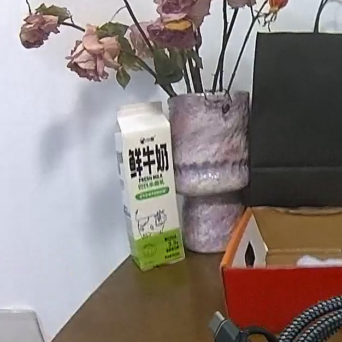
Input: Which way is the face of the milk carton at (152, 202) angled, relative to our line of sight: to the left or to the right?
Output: right
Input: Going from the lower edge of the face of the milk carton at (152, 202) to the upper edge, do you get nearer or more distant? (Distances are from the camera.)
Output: nearer
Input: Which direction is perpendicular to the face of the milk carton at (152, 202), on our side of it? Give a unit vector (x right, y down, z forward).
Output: [0.28, 0.08, -0.96]
